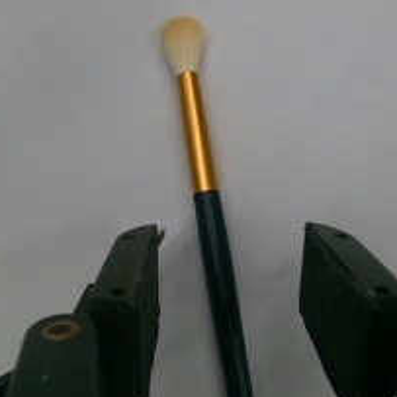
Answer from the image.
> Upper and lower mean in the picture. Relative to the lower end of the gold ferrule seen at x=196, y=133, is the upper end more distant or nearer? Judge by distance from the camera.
More distant.
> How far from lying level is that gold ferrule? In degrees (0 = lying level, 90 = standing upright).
1°.
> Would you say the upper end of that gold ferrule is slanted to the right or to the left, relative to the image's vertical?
To the left.
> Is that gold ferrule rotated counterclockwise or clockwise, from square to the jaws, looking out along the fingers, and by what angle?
Counterclockwise by 10°.
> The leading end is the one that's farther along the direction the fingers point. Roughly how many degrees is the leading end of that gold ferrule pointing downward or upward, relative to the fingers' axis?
Upward by 68°.
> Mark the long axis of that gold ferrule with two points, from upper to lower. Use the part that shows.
x=185, y=72 and x=206, y=190
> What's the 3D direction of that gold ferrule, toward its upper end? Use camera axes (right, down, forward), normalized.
(-0.17, -0.97, 0.15)
